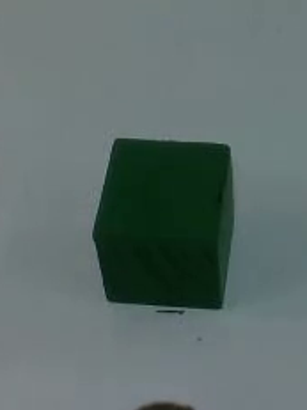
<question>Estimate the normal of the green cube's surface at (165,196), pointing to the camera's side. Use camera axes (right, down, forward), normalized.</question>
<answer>(-0.11, -0.61, -0.79)</answer>
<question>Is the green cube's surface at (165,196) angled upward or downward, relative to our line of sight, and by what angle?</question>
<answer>38° up</answer>
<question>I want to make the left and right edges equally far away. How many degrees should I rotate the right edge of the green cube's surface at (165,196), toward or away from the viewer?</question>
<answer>Turn it 7° away from the viewer</answer>
